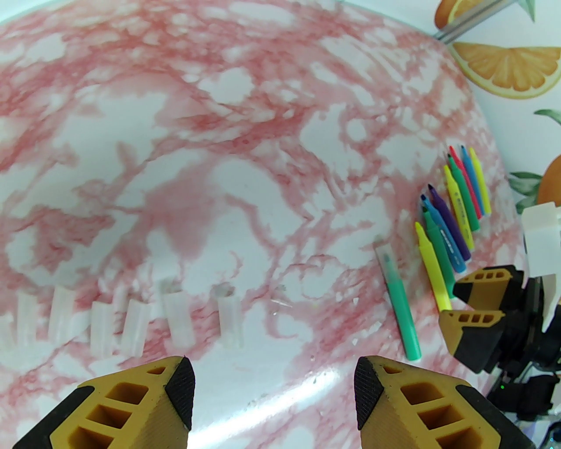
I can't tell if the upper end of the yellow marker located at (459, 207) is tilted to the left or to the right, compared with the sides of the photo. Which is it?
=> Left
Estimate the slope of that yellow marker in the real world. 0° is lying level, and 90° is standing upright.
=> 2 degrees
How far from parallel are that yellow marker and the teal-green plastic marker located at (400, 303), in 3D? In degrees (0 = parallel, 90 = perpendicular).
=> 3 degrees
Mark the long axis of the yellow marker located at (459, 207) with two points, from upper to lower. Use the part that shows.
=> (444, 165) and (470, 250)
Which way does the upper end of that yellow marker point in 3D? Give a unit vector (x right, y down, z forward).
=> x=-0.30, y=-0.95, z=0.10
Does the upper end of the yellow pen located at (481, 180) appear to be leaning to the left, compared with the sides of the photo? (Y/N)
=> Y
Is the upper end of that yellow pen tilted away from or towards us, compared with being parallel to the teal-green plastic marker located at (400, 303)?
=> Away
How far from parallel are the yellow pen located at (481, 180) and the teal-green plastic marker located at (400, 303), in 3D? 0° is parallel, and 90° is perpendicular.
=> 16 degrees
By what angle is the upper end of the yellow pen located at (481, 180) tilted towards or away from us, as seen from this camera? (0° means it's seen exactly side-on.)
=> 13 degrees away
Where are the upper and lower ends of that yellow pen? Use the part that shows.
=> (471, 147) and (489, 214)
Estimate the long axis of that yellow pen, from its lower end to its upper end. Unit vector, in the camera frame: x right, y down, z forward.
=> x=-0.11, y=-0.97, z=0.21
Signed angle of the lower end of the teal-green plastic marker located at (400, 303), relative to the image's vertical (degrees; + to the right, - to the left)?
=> 16
